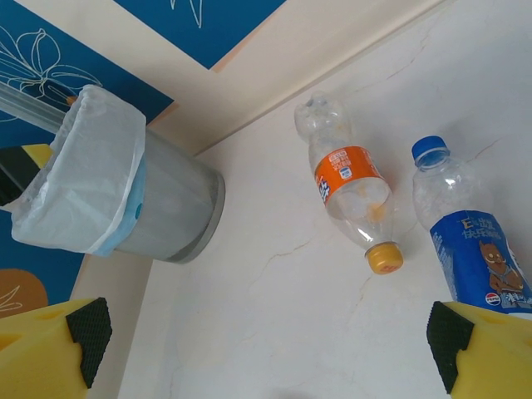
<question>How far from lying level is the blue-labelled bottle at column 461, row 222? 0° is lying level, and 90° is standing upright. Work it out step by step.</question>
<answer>Ends: lower column 503, row 318; upper column 424, row 138
Axis, upper to lower (right, down, forward): [-0.05, 0.74, -0.67]
Up: [-0.72, -0.37, -0.59]
Result: 9°</answer>
